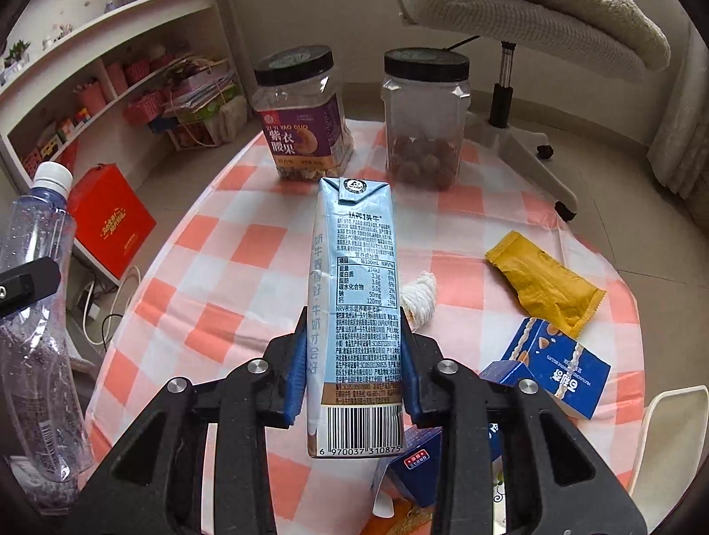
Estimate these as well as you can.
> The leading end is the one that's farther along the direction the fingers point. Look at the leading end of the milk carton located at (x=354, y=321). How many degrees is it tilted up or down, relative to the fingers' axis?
Up by 48°
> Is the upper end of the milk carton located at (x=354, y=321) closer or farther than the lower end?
Farther
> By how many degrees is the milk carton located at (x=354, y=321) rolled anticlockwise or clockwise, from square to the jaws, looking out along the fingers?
Anticlockwise by 1°
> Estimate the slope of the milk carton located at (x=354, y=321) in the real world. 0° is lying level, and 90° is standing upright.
9°
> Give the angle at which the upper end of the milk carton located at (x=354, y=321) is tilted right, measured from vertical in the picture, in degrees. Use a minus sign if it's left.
0
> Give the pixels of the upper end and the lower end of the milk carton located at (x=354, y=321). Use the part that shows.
(x=353, y=177) and (x=355, y=463)
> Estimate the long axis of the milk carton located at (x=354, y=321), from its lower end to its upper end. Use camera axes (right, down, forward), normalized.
x=-0.01, y=-0.92, z=0.39
